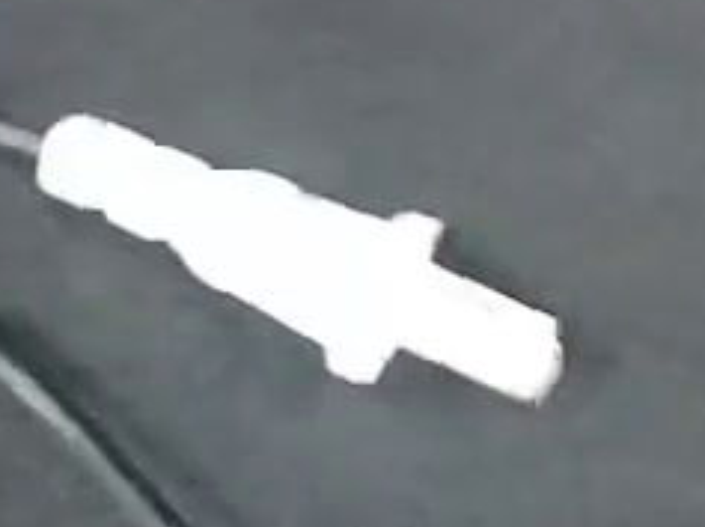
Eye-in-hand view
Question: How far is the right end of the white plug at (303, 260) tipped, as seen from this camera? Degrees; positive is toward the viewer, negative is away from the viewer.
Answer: -3

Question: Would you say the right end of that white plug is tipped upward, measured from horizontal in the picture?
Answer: Nope.

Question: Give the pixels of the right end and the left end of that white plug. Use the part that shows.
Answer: (558, 375) and (43, 141)

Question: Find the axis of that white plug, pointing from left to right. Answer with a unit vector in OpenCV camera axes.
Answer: x=0.91, y=0.41, z=0.09

